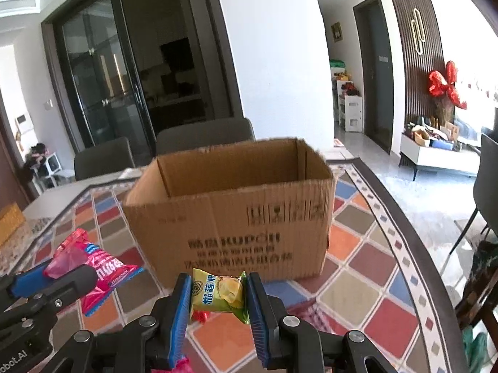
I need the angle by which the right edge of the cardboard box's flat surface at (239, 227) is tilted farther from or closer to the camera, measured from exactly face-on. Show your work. Normal (right, down, forward): (0.05, 0.50, -0.87)
Result: 0°
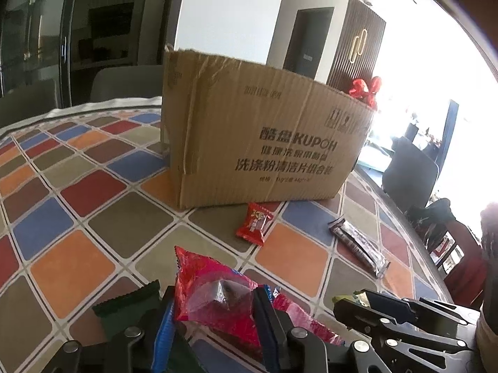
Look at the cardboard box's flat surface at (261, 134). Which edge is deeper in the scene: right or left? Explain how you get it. Normal (right, down, forward): (0.39, 0.62, -0.69)
Result: right
